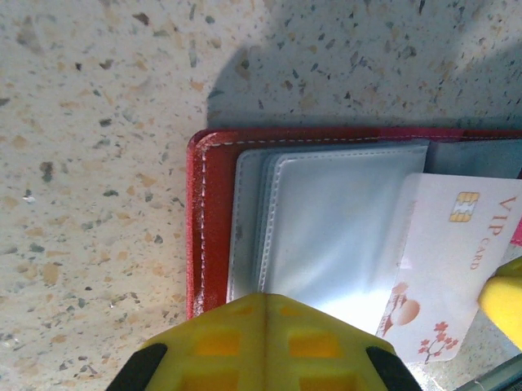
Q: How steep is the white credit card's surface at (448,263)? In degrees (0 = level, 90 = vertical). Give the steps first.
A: Normal (right, down, forward): [0.16, 0.39, -0.91]
Up: [0.45, 0.39, -0.80]
Result: 17°
